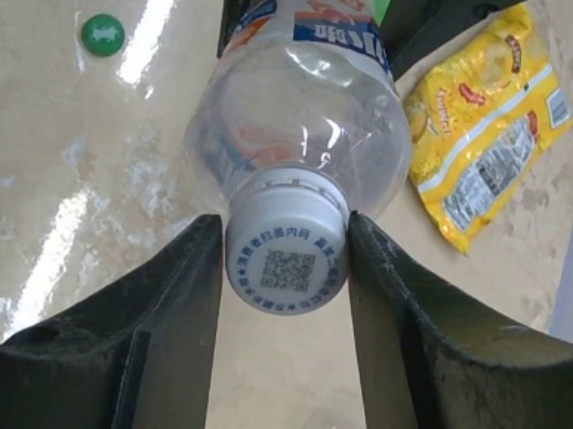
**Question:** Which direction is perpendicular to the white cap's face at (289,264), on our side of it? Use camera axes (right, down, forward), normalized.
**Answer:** x=0.07, y=0.48, z=-0.87

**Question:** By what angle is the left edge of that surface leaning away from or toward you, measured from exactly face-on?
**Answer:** toward by 5°

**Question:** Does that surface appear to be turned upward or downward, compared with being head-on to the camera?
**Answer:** down

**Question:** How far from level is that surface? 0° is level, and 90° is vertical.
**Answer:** 35°

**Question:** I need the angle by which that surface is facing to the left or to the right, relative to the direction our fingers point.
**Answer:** right by 5°

